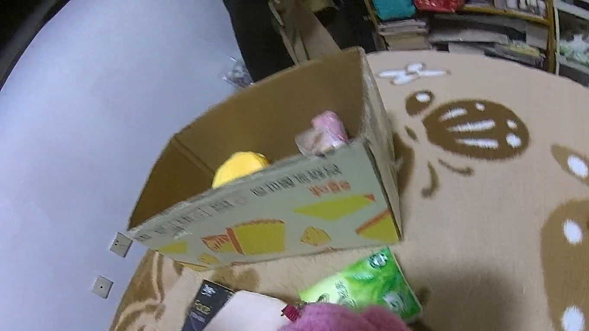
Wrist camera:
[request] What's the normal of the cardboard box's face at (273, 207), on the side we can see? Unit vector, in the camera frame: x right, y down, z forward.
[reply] (-0.11, 0.73, -0.68)
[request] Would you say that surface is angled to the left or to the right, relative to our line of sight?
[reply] Left
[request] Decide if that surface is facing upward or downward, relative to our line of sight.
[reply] Down
